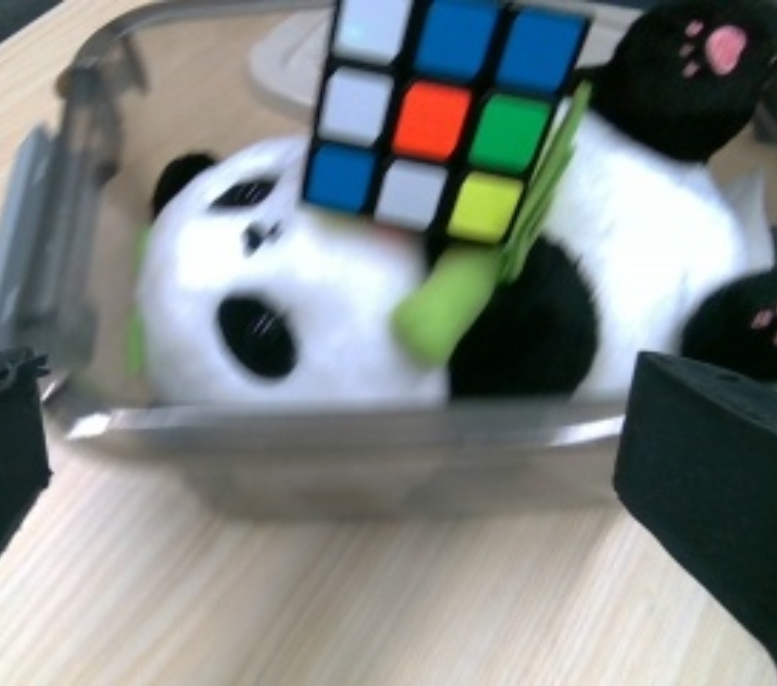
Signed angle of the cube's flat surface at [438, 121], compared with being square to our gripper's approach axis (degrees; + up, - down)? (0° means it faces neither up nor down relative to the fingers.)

-9

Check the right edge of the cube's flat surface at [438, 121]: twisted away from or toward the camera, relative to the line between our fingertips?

toward

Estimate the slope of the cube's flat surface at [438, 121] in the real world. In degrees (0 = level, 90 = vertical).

57°

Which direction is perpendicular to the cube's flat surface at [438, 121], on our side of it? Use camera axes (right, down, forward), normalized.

x=-0.08, y=0.44, z=-0.90

